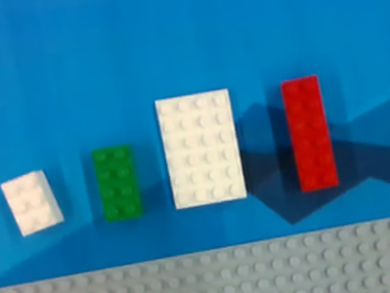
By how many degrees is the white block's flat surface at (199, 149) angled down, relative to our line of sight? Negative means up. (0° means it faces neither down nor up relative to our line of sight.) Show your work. Normal (right, down, forward): x=-0.07, y=0.07, z=-0.99
Result: 4
